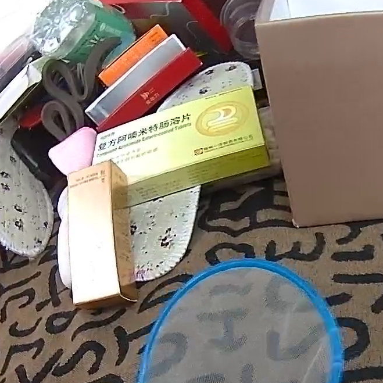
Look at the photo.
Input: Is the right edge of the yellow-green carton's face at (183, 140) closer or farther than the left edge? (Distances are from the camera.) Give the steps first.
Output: Normal (right, down, forward): (-0.34, -0.62, -0.71)
Result: Closer
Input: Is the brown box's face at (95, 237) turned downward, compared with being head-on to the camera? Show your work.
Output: Normal (right, down, forward): (-0.31, -0.36, -0.88)
Result: No
